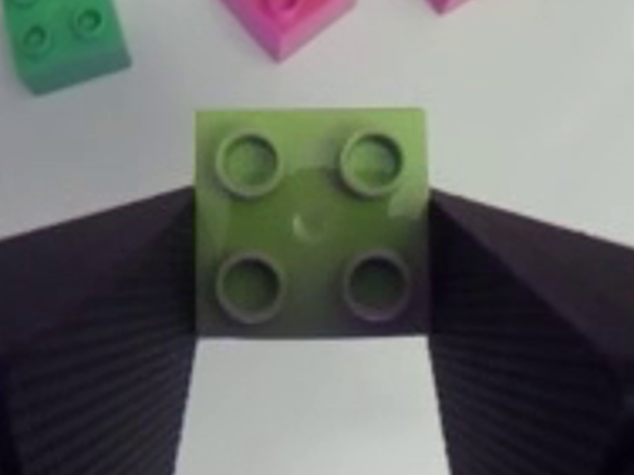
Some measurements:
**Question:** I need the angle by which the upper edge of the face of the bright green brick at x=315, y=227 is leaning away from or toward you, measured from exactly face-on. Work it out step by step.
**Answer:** Normal (right, down, forward): (-0.01, 0.11, -0.99)
Result: 5° toward

